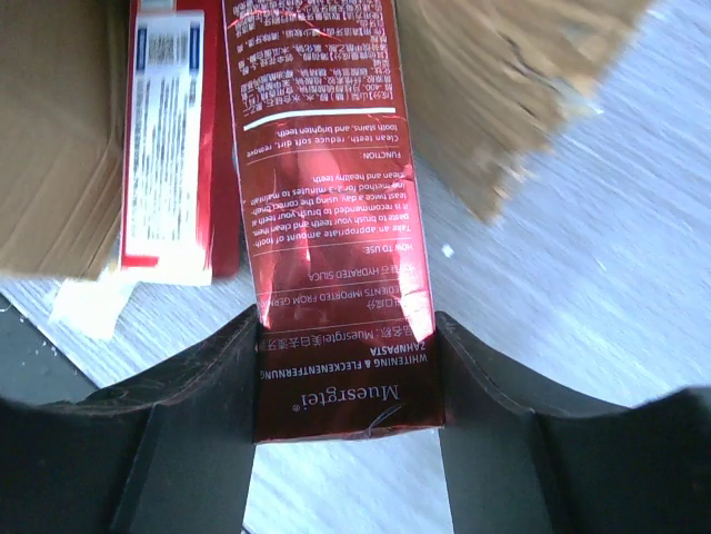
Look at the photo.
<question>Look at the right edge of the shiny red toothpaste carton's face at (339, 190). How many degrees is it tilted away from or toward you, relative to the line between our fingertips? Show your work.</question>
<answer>Normal (right, down, forward): [0.12, -0.14, -0.98]
Line between the fingertips: [1.00, 0.01, 0.00]
Result: Away by 7°</answer>
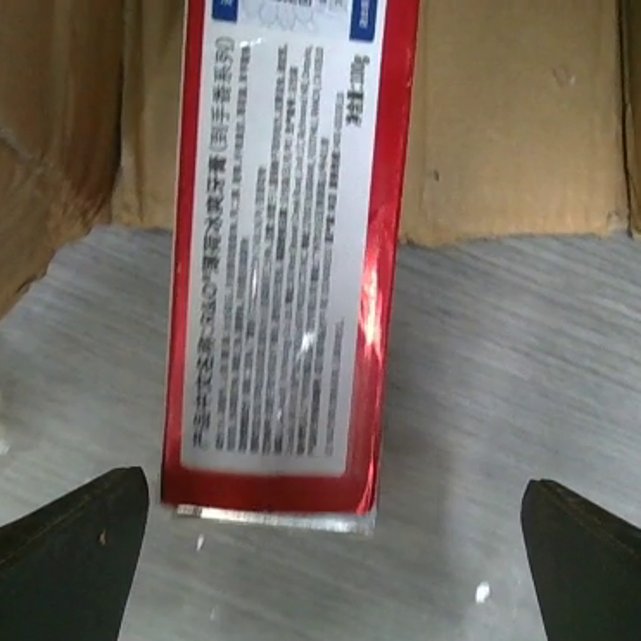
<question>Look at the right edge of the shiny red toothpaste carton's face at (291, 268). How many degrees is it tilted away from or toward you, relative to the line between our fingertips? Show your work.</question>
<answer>Normal (right, down, forward): [0.03, -0.04, -1.00]
Line between the fingertips: [1.00, 0.01, -0.03]
Result: Away by 4°</answer>
